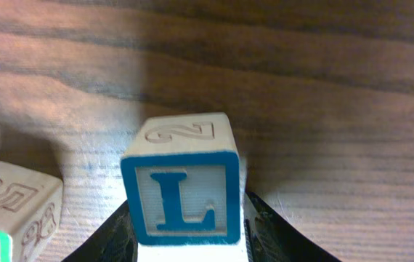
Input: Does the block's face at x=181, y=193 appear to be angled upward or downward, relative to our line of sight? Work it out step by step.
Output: Normal (right, down, forward): (0.01, 0.34, -0.94)
Result: Down.
